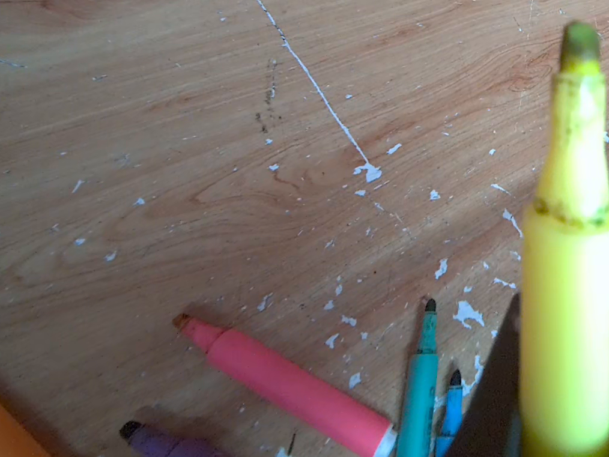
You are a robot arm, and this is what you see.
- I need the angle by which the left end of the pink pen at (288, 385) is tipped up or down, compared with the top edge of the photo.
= 31 deg up
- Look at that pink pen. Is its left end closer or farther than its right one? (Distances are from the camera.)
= farther
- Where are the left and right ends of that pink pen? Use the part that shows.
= (176, 316) and (392, 448)
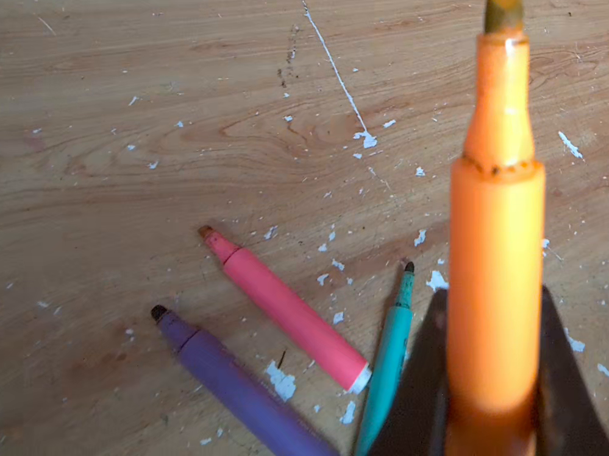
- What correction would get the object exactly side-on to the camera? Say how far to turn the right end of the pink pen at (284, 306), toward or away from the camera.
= turn it 9 deg away from the camera
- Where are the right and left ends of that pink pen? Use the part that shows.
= (365, 385) and (202, 226)
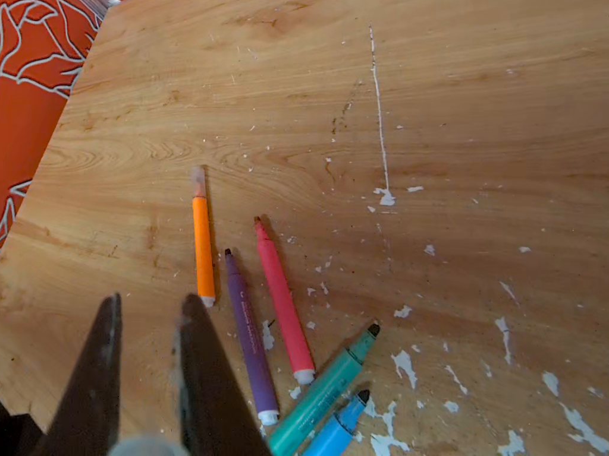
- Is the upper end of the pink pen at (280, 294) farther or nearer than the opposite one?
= farther
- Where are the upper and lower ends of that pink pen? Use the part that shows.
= (257, 218) and (308, 384)
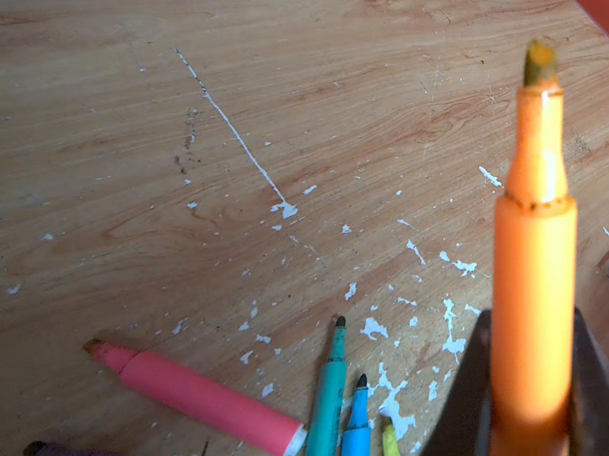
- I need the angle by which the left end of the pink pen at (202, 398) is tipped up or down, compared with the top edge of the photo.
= 25 deg up
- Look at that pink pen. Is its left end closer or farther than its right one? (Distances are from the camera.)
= farther
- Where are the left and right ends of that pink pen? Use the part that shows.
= (84, 345) and (302, 444)
